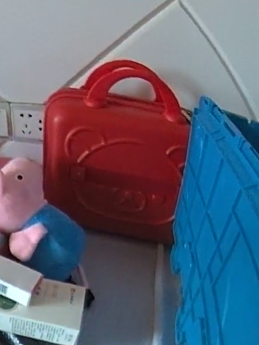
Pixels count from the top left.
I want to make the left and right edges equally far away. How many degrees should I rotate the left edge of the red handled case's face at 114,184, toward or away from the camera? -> turn it toward the camera by 3 degrees
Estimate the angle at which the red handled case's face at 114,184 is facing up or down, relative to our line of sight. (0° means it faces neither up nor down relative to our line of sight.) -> down by 26 degrees
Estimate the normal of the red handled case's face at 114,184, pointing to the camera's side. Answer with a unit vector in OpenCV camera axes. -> (0.00, 0.40, -0.92)
